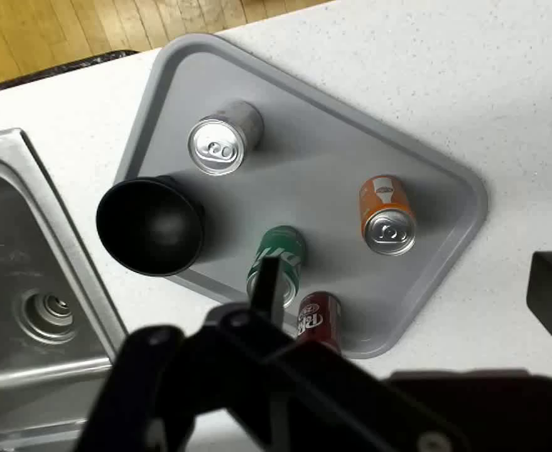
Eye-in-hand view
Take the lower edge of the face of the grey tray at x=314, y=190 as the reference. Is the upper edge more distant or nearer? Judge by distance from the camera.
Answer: Nearer
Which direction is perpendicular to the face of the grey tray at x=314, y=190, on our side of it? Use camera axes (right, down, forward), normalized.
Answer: [-0.13, 0.41, -0.90]
